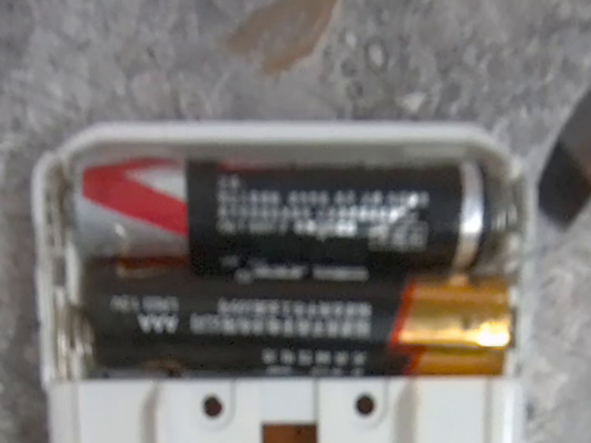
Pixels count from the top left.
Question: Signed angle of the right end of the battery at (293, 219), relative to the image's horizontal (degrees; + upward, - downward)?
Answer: -2

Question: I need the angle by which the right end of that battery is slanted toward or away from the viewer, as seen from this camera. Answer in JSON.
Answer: {"direction": "away", "degrees": 1}

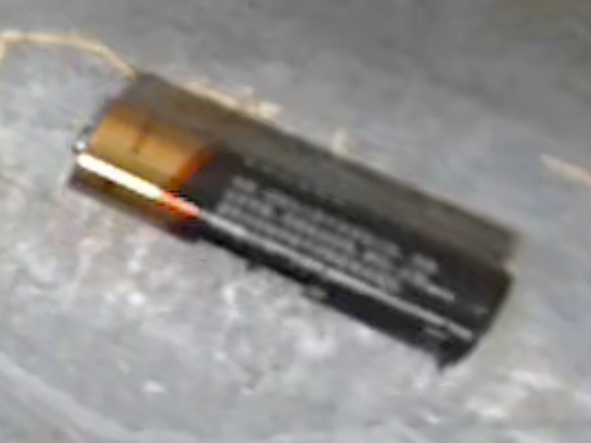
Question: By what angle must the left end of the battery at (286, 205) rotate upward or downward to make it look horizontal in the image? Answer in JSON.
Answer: {"turn": "down", "degrees": 26}

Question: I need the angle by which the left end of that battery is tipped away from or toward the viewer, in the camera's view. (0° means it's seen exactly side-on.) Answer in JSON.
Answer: {"direction": "toward", "degrees": 4}

